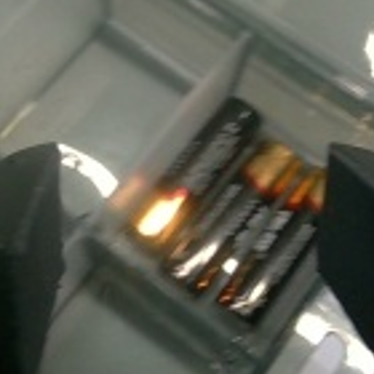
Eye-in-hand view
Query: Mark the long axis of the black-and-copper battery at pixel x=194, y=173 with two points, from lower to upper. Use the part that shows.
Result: x=141, y=240 and x=248, y=106
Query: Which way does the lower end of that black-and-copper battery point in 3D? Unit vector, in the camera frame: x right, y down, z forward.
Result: x=-0.60, y=0.75, z=-0.27
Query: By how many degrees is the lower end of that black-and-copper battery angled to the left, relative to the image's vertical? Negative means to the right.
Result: 38
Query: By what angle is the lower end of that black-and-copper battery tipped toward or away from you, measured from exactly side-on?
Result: toward me by 18 deg
